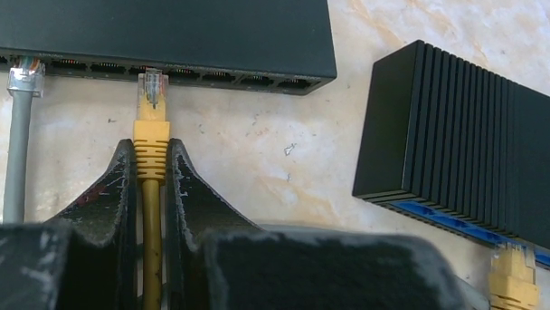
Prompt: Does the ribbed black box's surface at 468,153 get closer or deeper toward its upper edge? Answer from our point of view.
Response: deeper

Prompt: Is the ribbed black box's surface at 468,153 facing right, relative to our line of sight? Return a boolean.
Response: true

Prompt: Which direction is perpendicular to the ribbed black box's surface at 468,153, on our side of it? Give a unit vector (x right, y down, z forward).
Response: x=0.44, y=-0.17, z=-0.88

